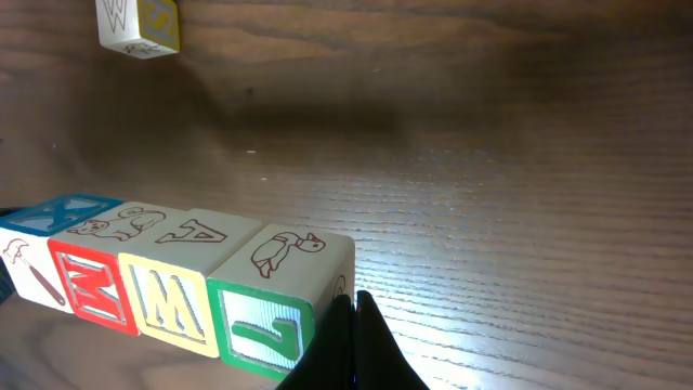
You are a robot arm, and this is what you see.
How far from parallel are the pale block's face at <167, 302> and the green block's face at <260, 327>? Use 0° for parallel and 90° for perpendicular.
1°
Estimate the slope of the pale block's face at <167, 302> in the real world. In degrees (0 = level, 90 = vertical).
11°
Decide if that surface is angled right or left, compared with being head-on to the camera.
Left
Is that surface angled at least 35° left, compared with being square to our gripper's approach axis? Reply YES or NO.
NO
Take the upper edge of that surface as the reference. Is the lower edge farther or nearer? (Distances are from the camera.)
Farther
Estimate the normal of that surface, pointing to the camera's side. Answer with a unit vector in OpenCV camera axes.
(-0.33, 0.28, -0.90)
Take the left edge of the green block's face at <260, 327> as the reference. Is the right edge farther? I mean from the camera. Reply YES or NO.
NO
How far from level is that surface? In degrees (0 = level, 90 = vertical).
11°
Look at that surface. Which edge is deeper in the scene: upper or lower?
Lower
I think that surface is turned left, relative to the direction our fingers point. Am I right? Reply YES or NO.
YES
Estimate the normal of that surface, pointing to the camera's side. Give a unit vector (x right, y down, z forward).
(-0.31, 0.28, -0.91)
